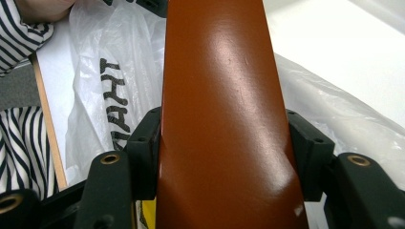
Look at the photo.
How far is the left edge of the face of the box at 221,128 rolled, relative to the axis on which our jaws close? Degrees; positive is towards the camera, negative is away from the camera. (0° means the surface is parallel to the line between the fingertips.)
1

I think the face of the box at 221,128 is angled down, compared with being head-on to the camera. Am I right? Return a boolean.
false

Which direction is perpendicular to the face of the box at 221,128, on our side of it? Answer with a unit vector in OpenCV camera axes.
x=0.02, y=-0.40, z=-0.92

